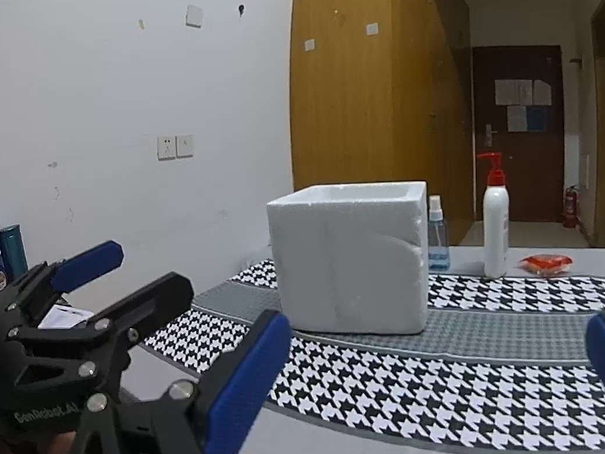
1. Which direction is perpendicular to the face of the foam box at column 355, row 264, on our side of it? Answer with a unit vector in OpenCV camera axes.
[-0.35, 0.23, -0.91]
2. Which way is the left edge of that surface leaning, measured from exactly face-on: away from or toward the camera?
away
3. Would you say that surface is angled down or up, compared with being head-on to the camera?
down
